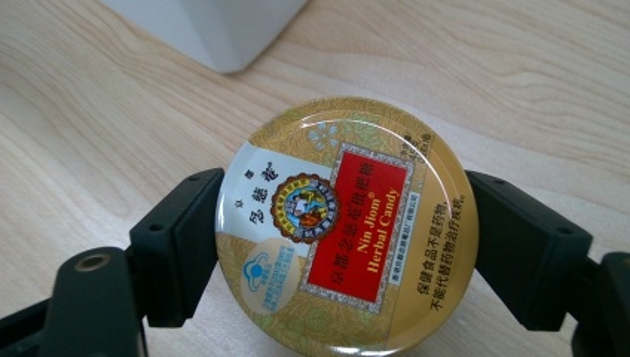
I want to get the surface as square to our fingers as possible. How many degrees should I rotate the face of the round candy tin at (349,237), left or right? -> Turn it 1 degree right
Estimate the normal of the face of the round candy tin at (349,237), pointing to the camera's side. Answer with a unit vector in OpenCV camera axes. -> [-0.01, -0.13, -0.99]
